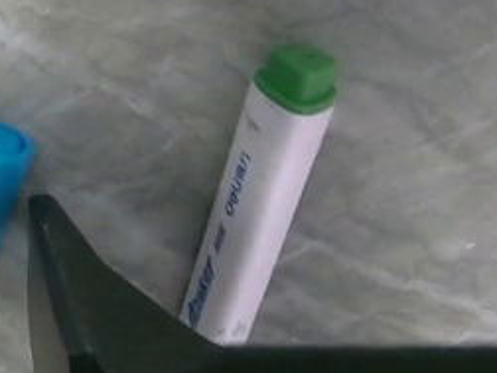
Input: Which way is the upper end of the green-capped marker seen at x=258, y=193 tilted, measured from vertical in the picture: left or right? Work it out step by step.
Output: Ends: upper x=304, y=45; lower x=211, y=340
Result: right
